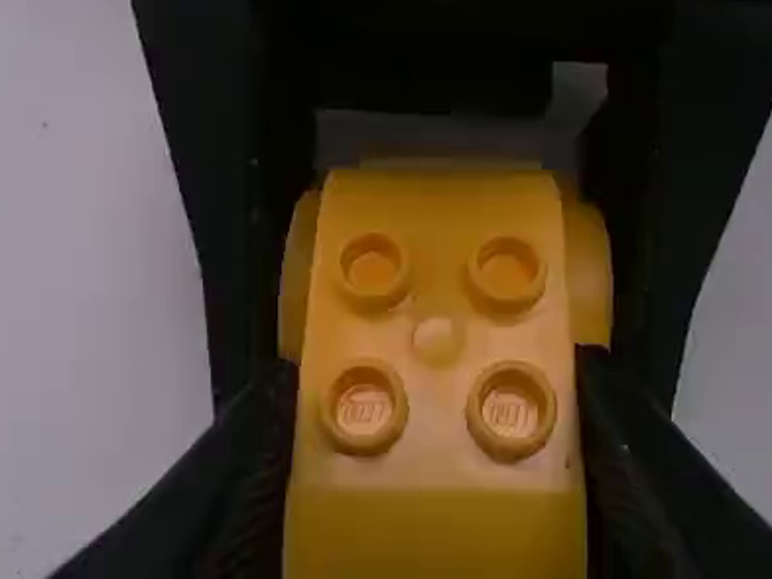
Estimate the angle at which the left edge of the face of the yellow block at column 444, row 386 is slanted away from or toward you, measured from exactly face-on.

0°

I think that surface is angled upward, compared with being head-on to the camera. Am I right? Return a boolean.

true

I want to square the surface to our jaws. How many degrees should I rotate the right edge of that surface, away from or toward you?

0°

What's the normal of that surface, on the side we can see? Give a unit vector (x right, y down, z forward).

[-0.07, -0.37, -0.93]

